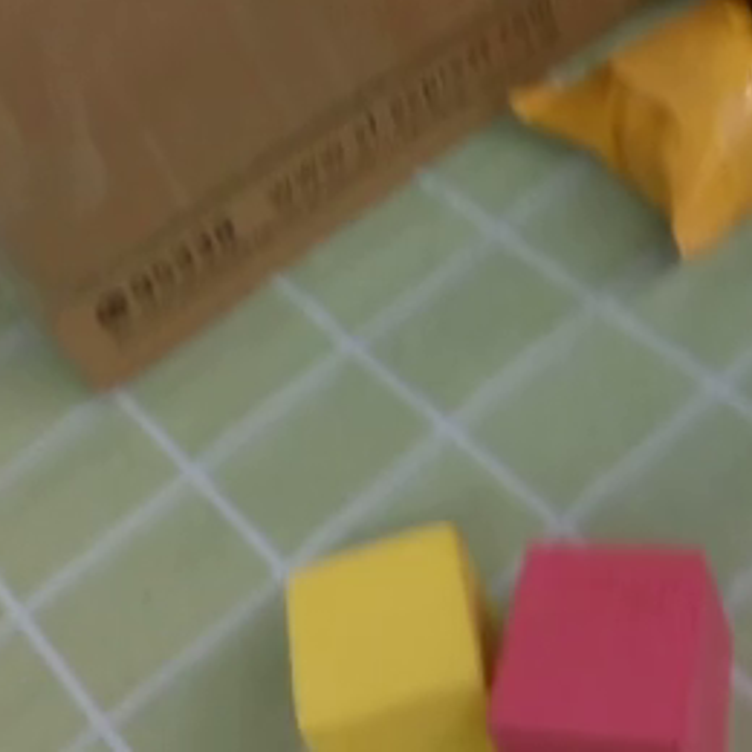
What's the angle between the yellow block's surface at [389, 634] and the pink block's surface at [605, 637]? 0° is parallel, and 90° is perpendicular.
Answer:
2°
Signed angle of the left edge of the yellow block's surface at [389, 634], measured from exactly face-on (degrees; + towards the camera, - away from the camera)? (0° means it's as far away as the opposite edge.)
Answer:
-20
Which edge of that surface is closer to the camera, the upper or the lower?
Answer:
lower
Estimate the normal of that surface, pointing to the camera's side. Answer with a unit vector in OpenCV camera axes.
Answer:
x=-0.30, y=-0.60, z=-0.74
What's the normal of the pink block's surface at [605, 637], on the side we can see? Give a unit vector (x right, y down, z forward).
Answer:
x=-0.28, y=-0.58, z=-0.77
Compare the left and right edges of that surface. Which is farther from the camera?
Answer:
left
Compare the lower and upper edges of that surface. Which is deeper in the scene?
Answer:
upper
